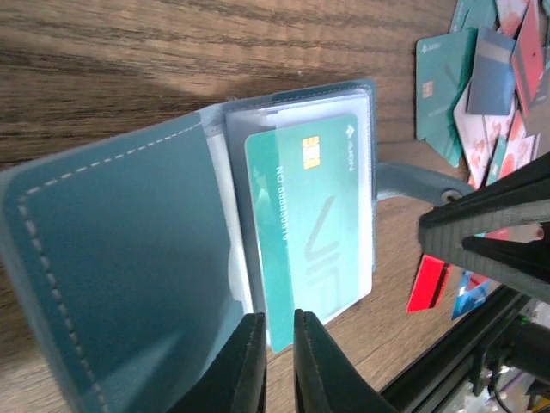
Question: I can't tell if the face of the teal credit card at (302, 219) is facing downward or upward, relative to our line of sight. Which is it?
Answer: Down.

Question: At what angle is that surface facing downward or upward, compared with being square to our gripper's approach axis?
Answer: Up by 8°.

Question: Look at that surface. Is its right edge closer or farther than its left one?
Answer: Farther.

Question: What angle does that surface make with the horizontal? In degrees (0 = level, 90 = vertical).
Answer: 0°.

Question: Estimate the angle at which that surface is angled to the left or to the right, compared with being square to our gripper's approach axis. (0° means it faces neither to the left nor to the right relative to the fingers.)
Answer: Right by 39°.

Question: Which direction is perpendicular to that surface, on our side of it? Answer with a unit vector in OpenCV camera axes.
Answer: x=0.62, y=0.22, z=-0.75

